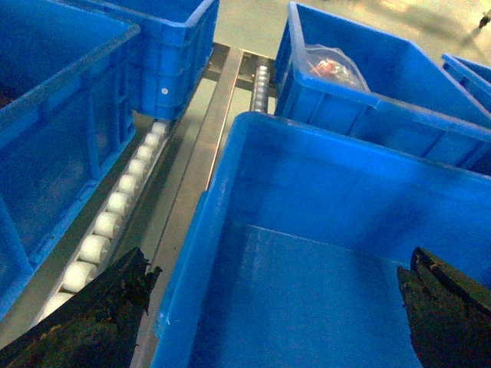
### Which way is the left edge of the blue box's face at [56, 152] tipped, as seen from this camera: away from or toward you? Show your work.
Normal (right, down, forward): x=0.95, y=0.28, z=0.11
Result: toward

